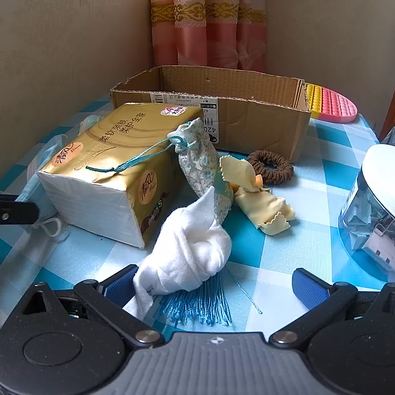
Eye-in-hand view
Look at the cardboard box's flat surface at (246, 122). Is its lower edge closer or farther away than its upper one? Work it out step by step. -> Normal (right, down, forward): x=-0.31, y=0.68, z=-0.66
Result: farther away
